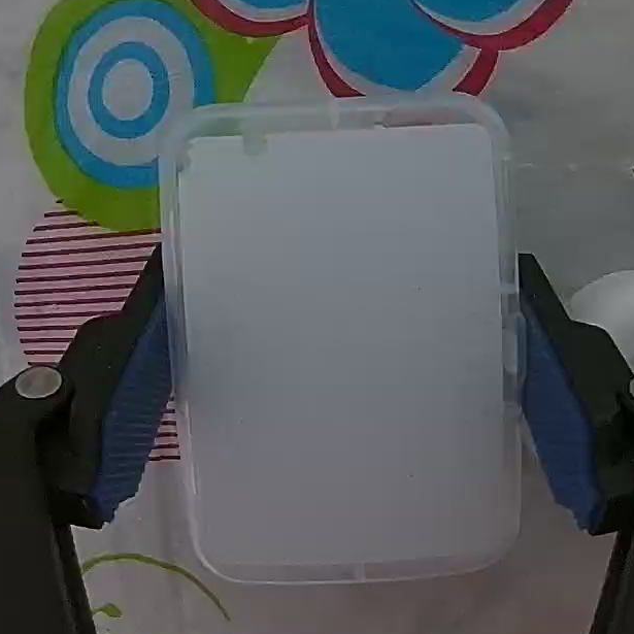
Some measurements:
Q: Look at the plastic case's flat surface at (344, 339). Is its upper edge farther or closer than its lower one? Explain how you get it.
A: Normal (right, down, forward): [-0.01, 0.15, -0.99]
Result: Closer
